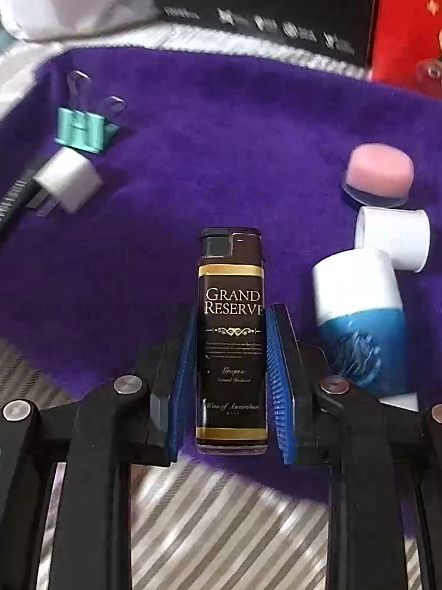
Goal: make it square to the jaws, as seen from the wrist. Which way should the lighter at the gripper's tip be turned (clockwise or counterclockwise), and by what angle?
turn it counterclockwise by 1 degree
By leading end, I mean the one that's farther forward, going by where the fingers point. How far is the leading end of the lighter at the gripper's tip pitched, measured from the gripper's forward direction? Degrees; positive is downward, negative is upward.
-49
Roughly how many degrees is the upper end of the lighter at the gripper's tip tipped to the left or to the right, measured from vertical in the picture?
to the right by 1 degree
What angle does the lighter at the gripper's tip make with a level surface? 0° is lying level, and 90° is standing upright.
4 degrees
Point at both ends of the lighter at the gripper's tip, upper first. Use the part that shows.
(231, 227) and (228, 455)
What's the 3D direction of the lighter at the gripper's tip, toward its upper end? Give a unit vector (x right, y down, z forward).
x=0.02, y=-0.97, z=0.25
